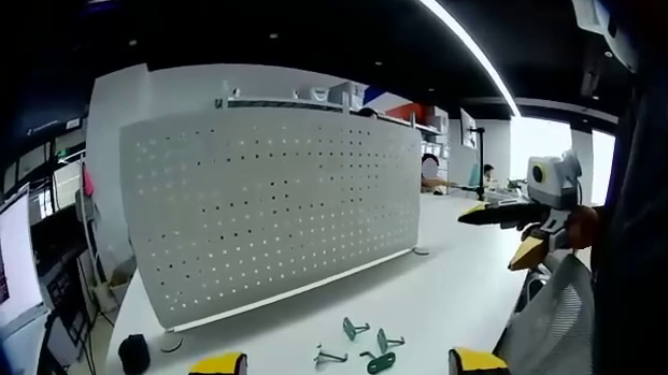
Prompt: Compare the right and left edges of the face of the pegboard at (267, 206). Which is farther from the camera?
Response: Right.

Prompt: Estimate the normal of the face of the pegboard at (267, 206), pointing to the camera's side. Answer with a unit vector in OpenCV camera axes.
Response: [0.57, 0.06, -0.82]

